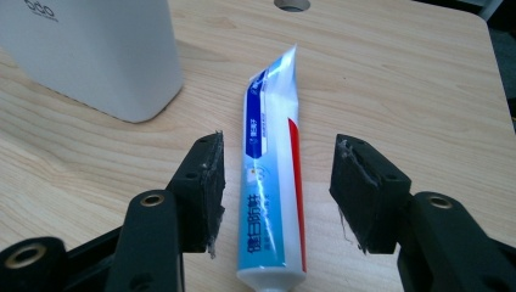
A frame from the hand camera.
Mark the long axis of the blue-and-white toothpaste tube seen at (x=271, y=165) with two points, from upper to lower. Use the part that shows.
(x=272, y=46) and (x=270, y=291)

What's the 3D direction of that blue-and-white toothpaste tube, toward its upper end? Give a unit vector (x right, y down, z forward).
(0.04, -0.80, 0.60)

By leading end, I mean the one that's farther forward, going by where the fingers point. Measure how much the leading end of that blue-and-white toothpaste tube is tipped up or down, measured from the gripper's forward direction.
35° up

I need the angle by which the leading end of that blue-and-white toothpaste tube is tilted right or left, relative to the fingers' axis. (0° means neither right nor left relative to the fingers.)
3° right

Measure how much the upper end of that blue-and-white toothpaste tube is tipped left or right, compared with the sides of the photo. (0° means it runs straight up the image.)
0°

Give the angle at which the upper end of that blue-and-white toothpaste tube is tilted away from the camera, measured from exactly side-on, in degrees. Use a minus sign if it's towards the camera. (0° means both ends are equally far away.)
40

